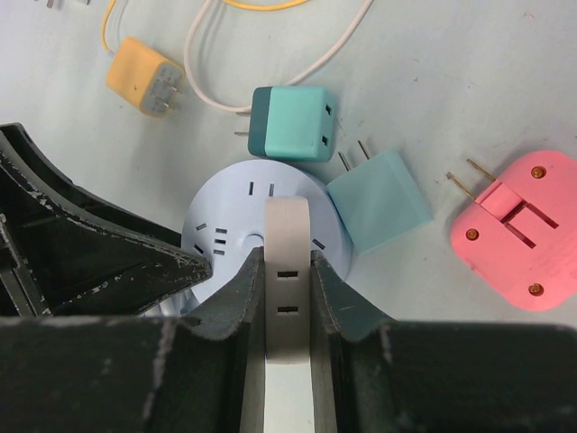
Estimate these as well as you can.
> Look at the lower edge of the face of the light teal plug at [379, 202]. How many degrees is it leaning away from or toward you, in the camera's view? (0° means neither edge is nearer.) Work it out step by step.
Normal (right, down, forward): (-0.41, -0.04, -0.91)
Result: 4° toward me
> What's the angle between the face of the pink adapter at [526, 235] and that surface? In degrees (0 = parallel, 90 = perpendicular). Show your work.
Normal (right, down, forward): (-0.43, -0.03, -0.90)
Other normal: (-0.41, -0.04, -0.91)
Result: 1°
